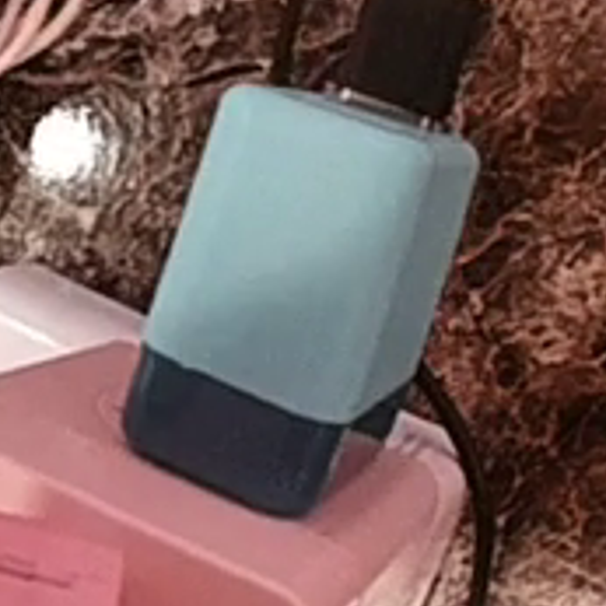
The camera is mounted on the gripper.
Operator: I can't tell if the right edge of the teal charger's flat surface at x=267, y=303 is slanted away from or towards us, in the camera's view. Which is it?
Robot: towards
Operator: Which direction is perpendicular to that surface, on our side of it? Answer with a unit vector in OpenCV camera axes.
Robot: (-0.26, -0.03, -0.97)
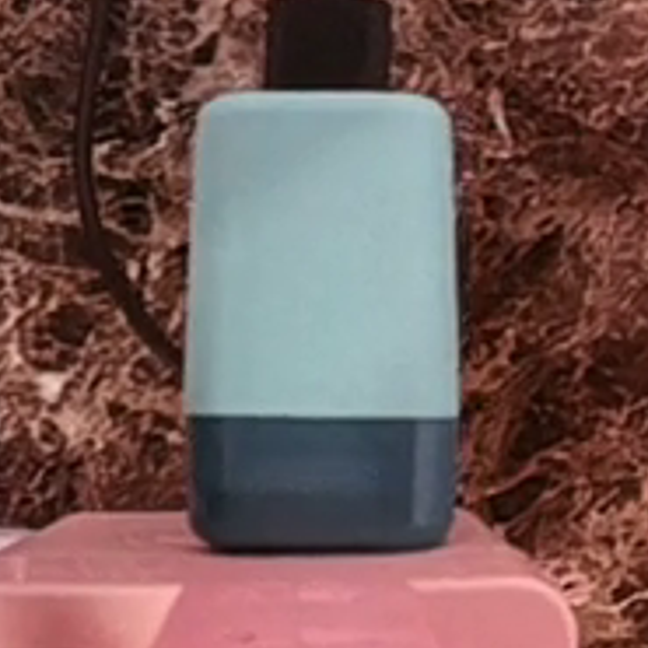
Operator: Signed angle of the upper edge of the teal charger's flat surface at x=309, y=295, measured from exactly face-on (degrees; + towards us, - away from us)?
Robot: -8
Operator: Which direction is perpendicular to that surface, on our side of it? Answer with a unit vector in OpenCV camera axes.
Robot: (-0.01, -0.12, -0.99)
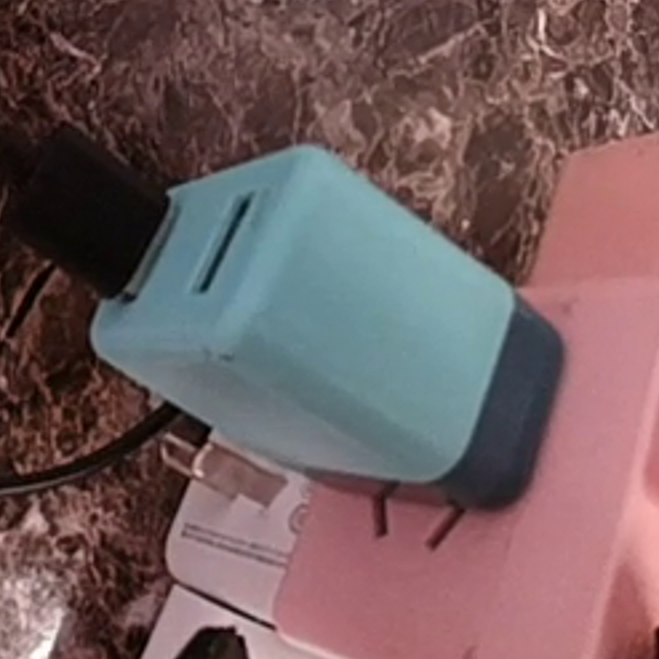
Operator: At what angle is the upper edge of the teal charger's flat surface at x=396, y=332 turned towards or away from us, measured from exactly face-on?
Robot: 0°
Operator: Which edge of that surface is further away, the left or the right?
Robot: right
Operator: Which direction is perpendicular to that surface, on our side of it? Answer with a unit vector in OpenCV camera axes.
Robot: (0.50, 0.00, -0.86)
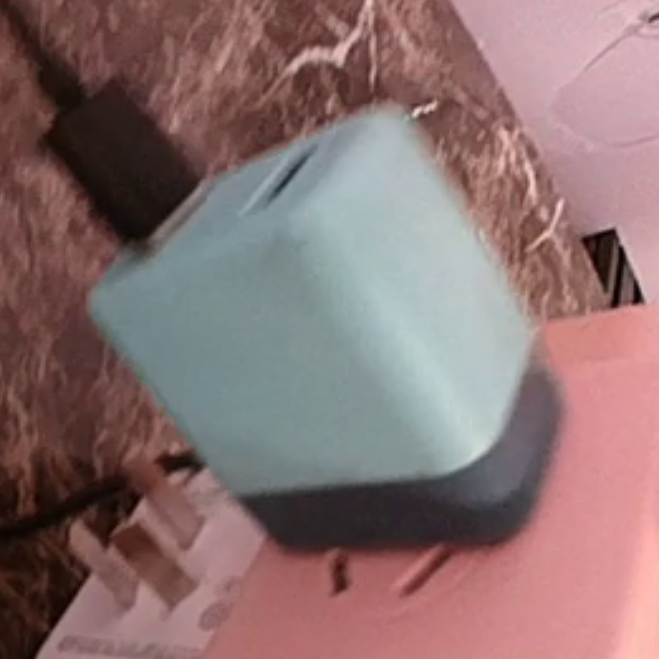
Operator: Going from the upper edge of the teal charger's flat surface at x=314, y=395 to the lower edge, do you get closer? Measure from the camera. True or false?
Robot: false
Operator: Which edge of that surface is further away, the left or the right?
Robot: left
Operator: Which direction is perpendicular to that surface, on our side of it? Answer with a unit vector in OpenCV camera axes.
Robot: (-0.29, 0.58, -0.76)
